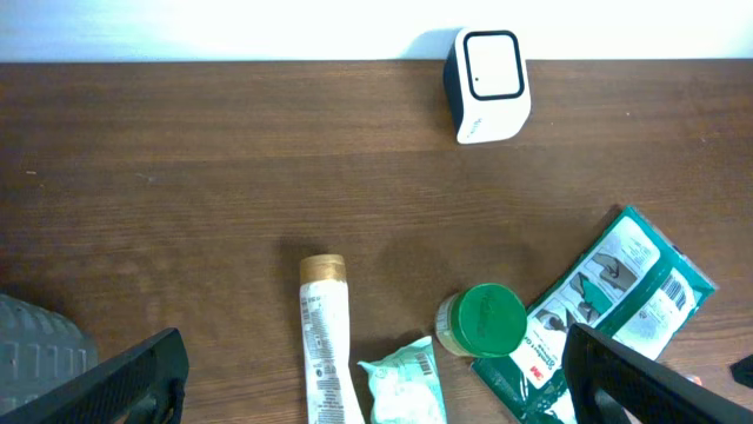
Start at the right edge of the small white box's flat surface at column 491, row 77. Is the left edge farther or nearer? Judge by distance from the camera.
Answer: nearer
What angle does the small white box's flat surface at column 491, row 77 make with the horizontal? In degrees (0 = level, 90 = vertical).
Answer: 18 deg
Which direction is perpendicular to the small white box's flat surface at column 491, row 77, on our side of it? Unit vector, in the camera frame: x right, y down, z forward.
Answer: (0.16, -0.05, -0.99)
